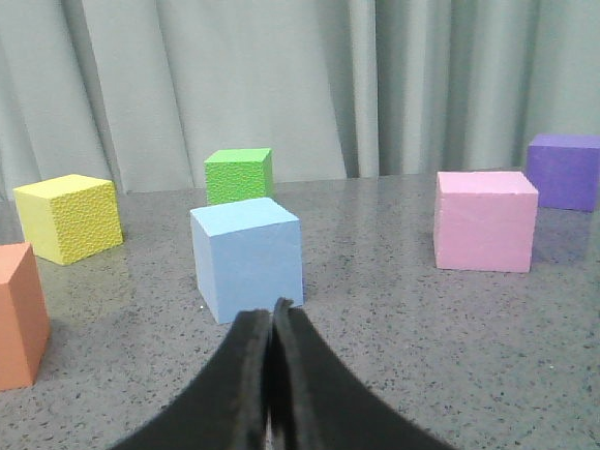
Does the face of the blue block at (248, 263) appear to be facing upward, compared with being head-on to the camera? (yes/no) no
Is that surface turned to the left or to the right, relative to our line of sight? right
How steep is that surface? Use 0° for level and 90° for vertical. 89 deg
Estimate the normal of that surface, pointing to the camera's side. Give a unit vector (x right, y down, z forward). (0.40, 0.28, -0.87)
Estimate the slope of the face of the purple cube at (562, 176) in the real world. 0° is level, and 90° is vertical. 90 deg
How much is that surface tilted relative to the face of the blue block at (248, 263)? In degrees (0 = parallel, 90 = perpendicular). 54 deg
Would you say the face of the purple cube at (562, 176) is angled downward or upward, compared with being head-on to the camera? down
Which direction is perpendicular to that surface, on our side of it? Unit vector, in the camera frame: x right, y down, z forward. (-0.50, 0.32, -0.80)
